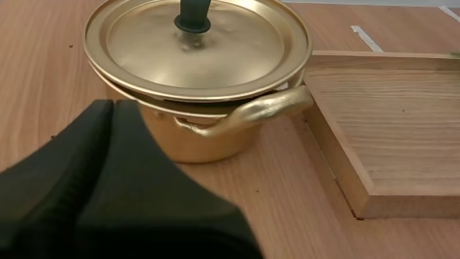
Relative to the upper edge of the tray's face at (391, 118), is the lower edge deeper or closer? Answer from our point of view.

Closer

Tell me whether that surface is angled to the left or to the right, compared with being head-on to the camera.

To the right

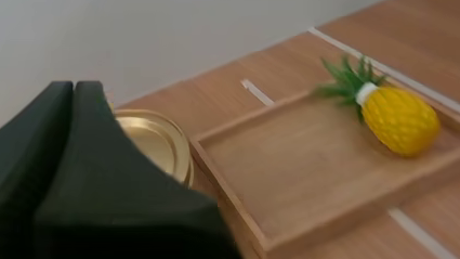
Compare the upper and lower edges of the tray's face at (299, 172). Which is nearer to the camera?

The lower edge

